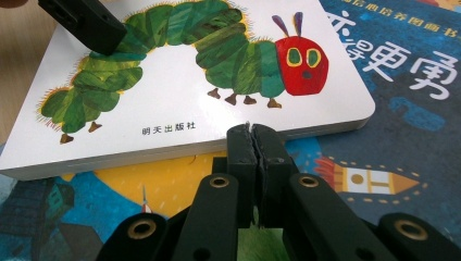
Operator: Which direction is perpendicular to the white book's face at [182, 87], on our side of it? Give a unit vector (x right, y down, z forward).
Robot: [-0.07, -0.49, -0.87]
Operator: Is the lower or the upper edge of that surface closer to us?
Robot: lower
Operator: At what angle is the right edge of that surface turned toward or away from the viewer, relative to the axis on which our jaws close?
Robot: toward by 5 degrees
